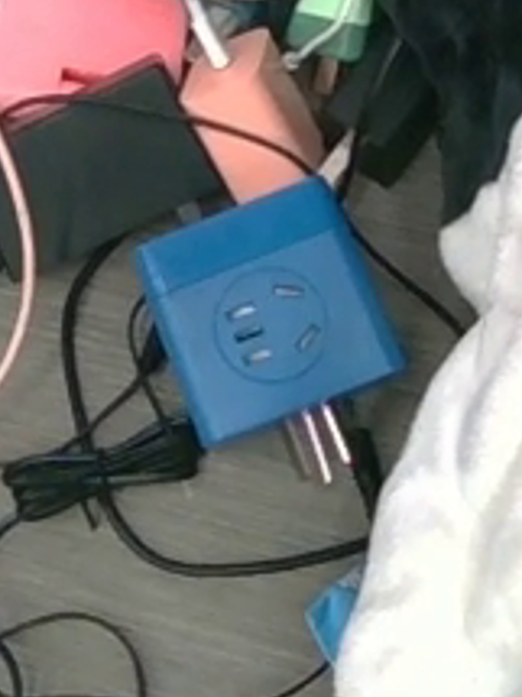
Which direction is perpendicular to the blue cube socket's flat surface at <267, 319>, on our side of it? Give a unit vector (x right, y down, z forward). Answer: [-0.05, -0.09, -1.00]
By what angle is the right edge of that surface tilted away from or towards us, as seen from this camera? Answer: 3° towards.
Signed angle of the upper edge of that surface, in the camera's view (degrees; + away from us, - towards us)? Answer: 6
